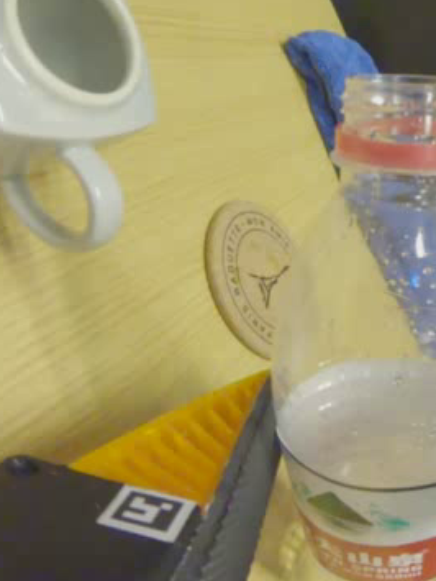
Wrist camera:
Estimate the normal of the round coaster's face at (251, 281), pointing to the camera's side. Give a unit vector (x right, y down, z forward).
(0.72, -0.34, -0.60)
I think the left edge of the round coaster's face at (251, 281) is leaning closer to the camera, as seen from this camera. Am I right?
Yes
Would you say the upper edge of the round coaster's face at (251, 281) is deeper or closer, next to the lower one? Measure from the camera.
Deeper
